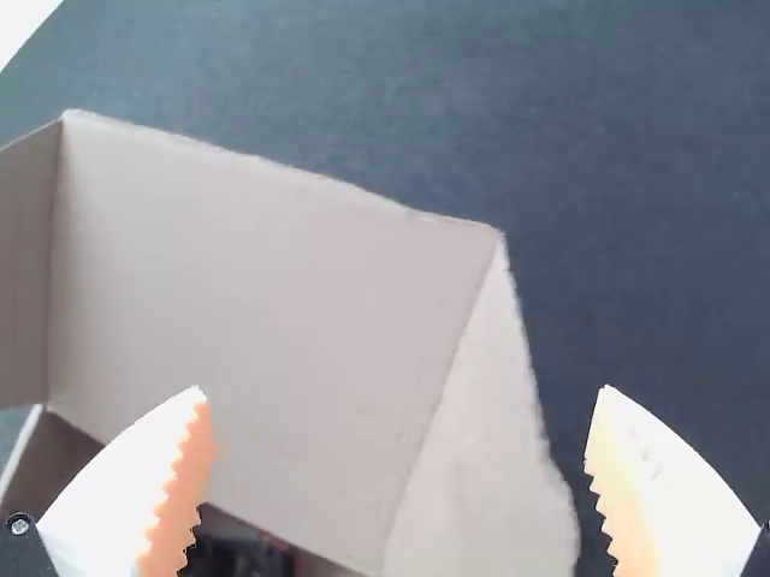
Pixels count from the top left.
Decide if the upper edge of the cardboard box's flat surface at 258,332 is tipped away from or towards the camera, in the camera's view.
Towards
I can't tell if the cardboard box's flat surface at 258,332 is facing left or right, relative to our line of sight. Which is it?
Left
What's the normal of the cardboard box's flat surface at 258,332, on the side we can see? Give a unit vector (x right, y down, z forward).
(-0.25, 0.18, -0.95)
